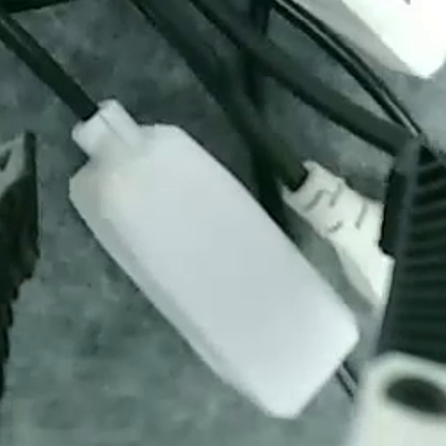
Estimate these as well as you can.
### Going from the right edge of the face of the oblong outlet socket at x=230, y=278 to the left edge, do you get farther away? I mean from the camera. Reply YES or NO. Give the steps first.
Normal (right, down, forward): [0.31, 0.15, -0.94]
Result: NO

